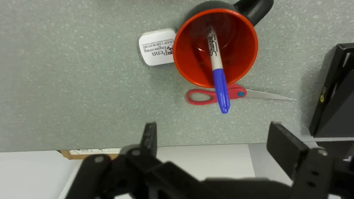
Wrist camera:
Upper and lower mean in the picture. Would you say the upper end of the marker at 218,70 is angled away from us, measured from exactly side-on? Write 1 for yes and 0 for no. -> 1
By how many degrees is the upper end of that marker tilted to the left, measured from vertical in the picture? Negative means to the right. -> 11
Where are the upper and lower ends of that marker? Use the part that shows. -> 209,25 and 226,113
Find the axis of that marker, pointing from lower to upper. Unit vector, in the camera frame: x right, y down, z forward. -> x=-0.13, y=-0.95, z=0.29
